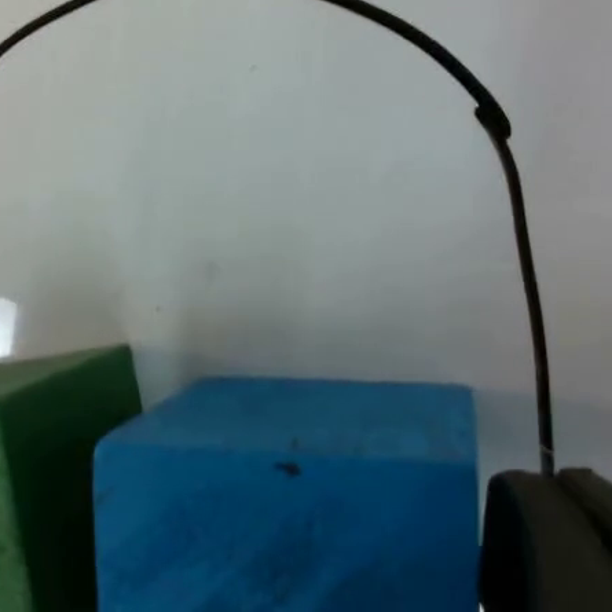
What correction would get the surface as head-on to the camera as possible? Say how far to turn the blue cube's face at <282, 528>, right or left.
Turn it right by 12°
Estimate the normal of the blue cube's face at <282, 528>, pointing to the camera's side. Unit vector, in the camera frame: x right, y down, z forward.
x=-0.17, y=0.04, z=-0.98
